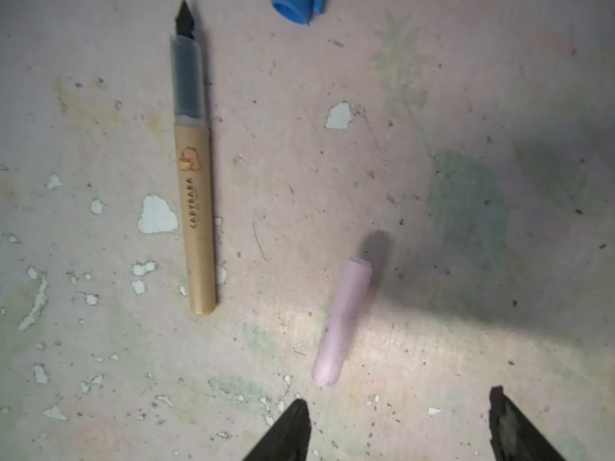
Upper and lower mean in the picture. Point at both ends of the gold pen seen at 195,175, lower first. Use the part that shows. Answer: 204,315 and 182,1
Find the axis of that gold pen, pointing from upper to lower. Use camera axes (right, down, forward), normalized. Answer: [-0.03, 0.99, 0.16]
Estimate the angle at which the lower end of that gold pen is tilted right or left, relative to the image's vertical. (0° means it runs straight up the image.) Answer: right by 4 degrees
